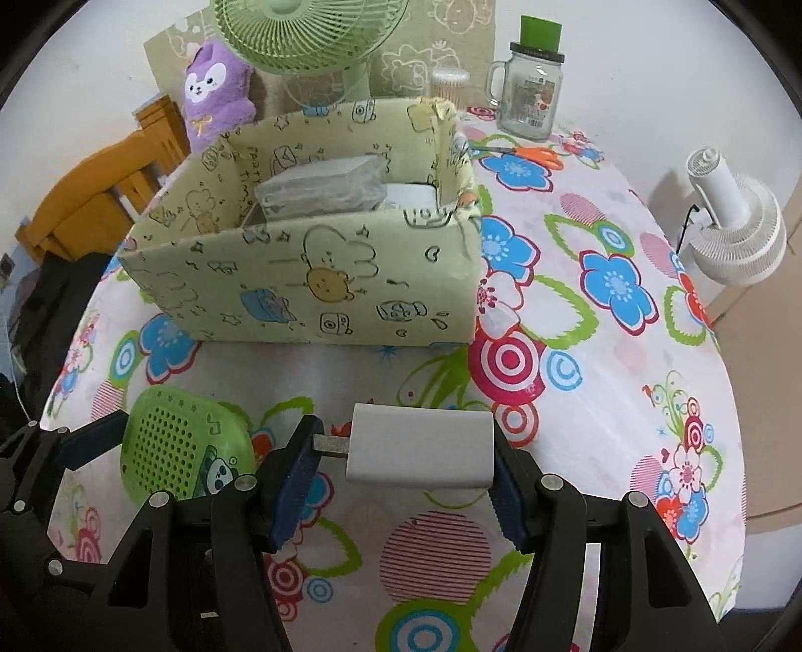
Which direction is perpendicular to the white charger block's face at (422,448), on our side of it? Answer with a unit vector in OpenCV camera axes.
x=0.01, y=-0.51, z=-0.86

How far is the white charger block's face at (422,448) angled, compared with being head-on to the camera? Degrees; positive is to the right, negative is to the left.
4

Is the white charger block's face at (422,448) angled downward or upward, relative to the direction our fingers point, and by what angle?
upward by 42°

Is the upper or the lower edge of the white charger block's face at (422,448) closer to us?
the lower edge

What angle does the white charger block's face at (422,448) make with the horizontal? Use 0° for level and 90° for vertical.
3°

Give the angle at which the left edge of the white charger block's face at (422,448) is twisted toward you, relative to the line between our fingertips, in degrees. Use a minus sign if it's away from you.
0

